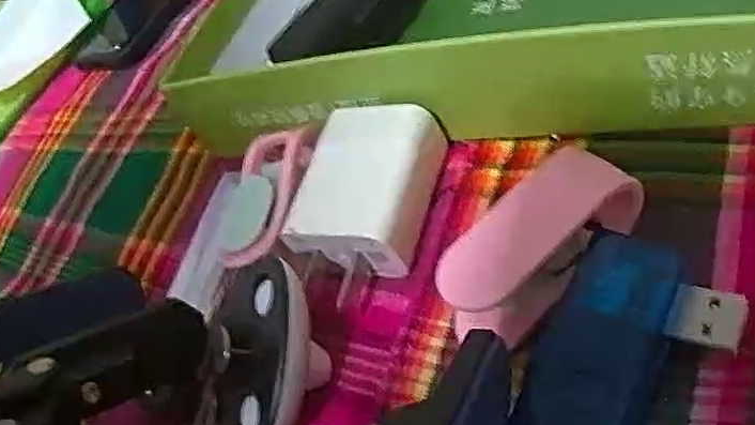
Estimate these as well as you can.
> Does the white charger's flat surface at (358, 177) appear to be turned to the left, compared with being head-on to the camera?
Yes
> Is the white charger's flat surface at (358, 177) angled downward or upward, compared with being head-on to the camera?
Upward
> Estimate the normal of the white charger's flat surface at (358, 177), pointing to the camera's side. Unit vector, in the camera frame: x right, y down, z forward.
x=-0.44, y=-0.53, z=-0.73
